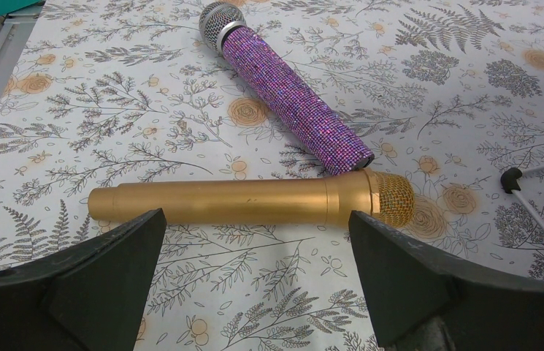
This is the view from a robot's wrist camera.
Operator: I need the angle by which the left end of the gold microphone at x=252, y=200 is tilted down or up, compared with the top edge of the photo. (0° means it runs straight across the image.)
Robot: 1 degree down
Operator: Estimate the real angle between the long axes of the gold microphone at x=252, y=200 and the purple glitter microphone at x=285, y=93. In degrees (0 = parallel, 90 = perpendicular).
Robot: 56 degrees
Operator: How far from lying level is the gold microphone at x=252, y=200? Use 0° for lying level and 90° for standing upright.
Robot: 5 degrees
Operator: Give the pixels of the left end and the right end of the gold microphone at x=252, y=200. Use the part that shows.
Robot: x=88, y=204 and x=413, y=196
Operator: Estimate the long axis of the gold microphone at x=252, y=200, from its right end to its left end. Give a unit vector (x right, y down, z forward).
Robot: (-1.00, 0.03, 0.02)
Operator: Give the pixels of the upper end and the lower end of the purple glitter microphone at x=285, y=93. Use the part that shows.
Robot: x=204, y=8 and x=359, y=172
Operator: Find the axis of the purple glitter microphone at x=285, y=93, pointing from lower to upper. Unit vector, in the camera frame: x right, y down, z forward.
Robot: (-0.58, -0.73, 0.37)
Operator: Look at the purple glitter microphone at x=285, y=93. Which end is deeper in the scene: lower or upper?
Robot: upper
